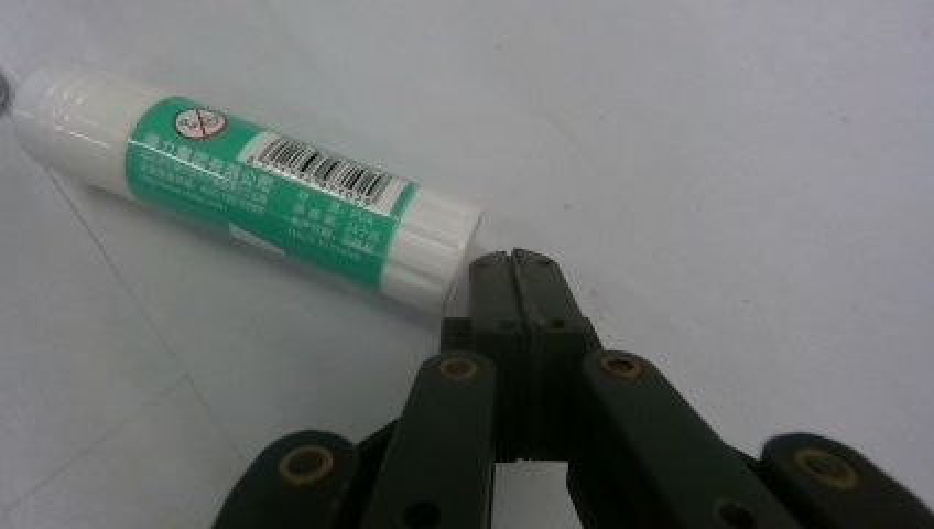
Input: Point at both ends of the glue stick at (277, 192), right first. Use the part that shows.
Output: (464, 259) and (13, 97)
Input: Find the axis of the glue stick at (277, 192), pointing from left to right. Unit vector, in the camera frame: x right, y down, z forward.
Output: [0.94, 0.34, -0.03]
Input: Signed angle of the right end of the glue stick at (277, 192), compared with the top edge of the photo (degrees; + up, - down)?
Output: -20
